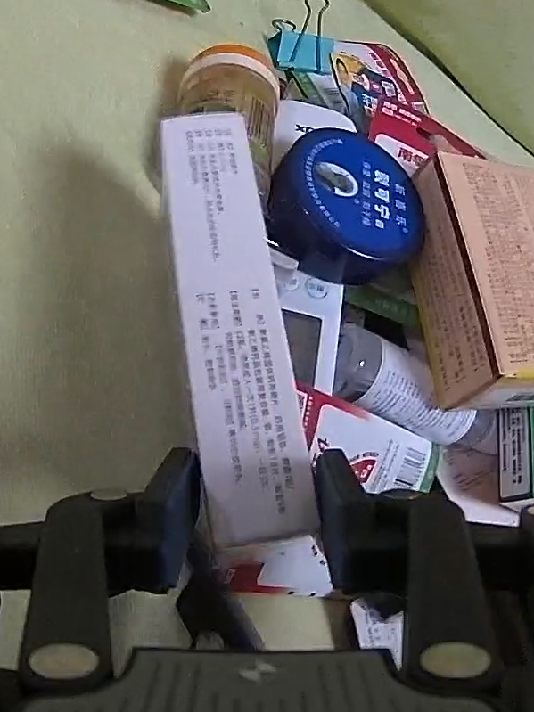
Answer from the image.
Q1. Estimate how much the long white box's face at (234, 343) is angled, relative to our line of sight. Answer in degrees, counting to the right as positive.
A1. 4

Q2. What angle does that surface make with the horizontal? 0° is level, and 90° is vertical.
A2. 36°

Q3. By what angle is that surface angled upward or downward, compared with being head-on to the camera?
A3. upward by 23°

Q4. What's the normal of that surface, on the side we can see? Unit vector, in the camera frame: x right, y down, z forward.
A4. x=0.10, y=-0.37, z=-0.92

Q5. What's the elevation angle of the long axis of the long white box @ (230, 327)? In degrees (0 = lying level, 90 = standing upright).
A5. 3°

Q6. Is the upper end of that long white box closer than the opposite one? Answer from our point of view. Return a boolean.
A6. false

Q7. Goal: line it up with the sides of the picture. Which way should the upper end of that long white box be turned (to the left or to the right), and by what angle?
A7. turn it to the right by 9°

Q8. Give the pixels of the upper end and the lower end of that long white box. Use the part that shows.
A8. (197, 112) and (267, 542)

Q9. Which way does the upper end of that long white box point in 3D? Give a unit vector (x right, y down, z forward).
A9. x=-0.17, y=-0.92, z=0.36

